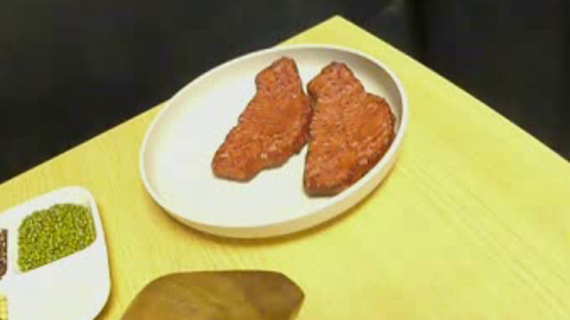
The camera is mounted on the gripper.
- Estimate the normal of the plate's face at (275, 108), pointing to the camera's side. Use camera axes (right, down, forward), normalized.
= (-0.39, -0.60, -0.70)
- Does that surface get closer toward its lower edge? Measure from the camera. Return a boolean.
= True
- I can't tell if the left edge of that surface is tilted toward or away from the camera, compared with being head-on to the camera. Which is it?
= Away from the camera.
